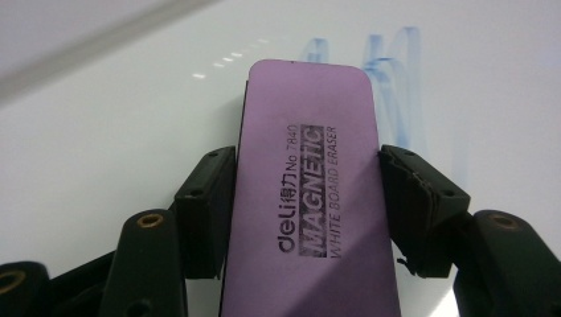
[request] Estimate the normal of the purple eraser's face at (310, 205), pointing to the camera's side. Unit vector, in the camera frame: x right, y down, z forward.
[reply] [0.06, -0.42, -0.90]
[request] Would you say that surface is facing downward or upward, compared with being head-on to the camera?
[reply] Up.
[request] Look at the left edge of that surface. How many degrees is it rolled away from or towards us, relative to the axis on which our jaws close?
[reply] 3 degrees towards.
